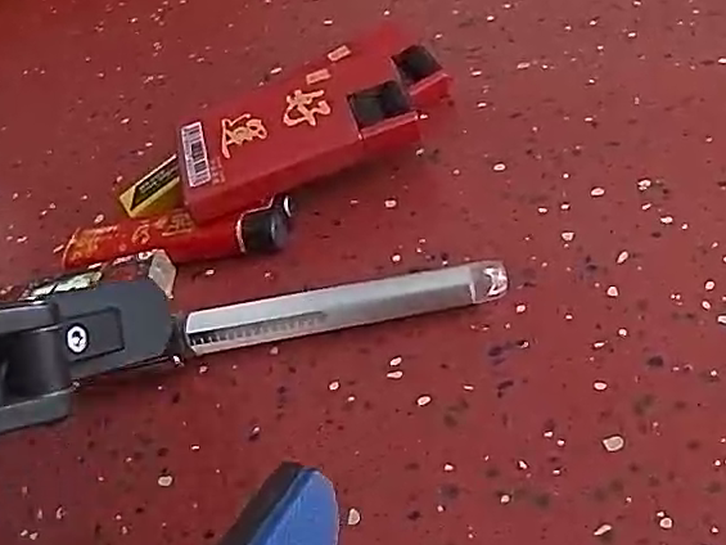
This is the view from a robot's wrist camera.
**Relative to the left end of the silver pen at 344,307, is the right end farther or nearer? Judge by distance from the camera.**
Nearer

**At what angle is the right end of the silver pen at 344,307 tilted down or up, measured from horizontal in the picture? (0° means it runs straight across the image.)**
10° up

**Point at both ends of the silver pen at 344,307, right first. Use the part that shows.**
507,278 and 182,336

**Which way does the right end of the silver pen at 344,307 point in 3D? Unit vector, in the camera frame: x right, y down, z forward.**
[0.95, -0.18, -0.25]

